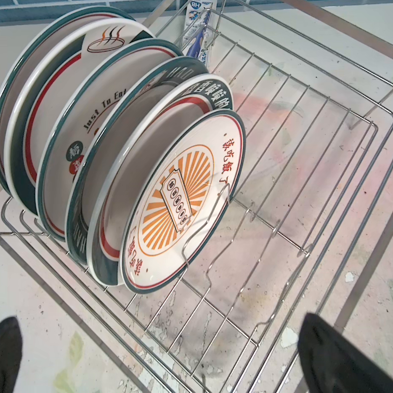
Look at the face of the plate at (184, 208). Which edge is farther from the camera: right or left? right
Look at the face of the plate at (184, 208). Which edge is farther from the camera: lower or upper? lower
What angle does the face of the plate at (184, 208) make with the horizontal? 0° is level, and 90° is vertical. 63 degrees
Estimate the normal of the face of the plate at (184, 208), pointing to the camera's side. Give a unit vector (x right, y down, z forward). x=0.76, y=0.42, z=-0.50
